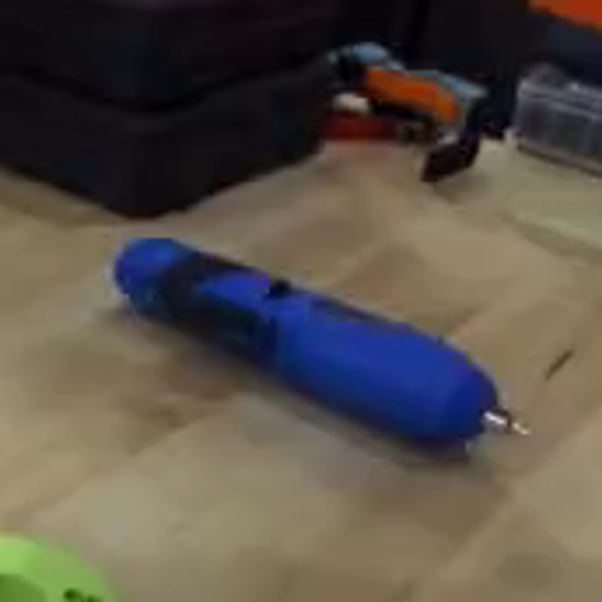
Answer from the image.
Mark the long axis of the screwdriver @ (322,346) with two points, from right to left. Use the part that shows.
(522,434) and (118,257)

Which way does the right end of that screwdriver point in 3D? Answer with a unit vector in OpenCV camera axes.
x=0.80, y=0.33, z=-0.50

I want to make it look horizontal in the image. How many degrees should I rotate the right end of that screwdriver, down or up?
turn it up by 24 deg

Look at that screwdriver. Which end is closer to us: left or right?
right

